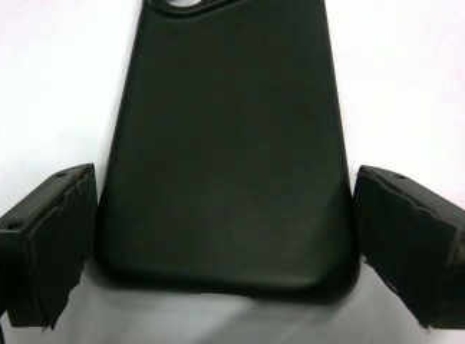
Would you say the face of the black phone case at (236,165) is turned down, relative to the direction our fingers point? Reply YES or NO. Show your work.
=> Normal (right, down, forward): [0.07, -0.39, -0.92]
Fingers: [-0.11, -0.30, 0.95]
Result: NO
